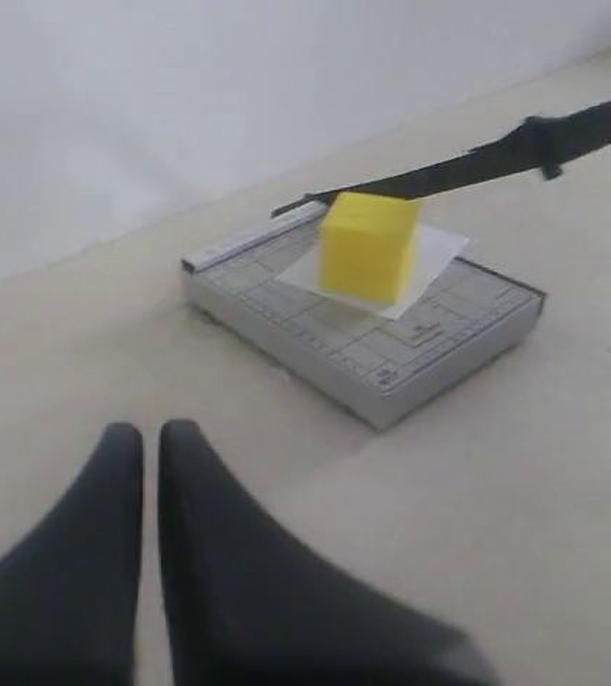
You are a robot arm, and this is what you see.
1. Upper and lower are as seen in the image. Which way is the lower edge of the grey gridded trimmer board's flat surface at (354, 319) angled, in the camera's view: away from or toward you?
toward
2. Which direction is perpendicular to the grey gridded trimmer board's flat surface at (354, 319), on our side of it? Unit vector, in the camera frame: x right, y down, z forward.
[0.04, -0.79, -0.61]
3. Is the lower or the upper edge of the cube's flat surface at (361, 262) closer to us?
upper
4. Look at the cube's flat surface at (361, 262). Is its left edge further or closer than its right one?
further
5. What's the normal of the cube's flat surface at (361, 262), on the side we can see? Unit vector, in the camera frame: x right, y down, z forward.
[-0.41, 0.48, -0.77]
